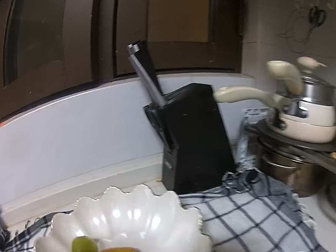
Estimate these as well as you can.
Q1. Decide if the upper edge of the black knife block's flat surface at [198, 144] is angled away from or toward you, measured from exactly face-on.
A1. Toward

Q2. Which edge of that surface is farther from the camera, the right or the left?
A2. Right

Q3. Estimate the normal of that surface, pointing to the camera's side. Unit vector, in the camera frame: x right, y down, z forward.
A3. x=0.28, y=0.23, z=-0.93

